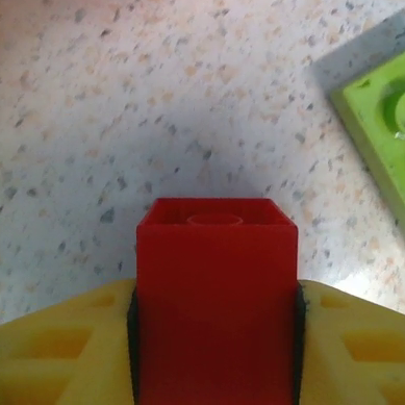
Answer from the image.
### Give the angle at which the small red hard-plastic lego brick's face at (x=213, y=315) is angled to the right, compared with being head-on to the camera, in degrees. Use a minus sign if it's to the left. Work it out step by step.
Normal (right, down, forward): [0.02, 0.11, -0.99]
Result: 3

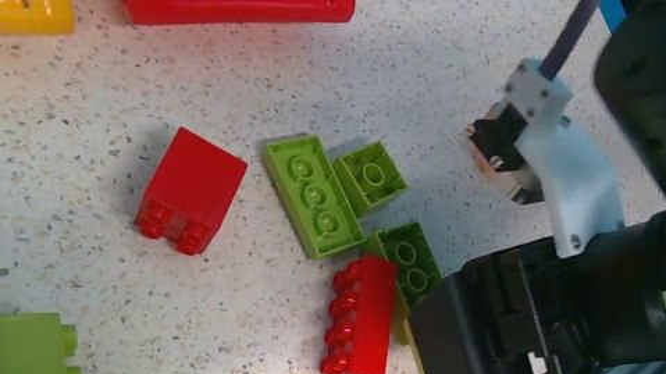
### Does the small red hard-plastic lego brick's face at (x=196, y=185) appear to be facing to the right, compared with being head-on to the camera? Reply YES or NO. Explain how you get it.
Normal (right, down, forward): [0.41, -0.43, -0.80]
Result: YES

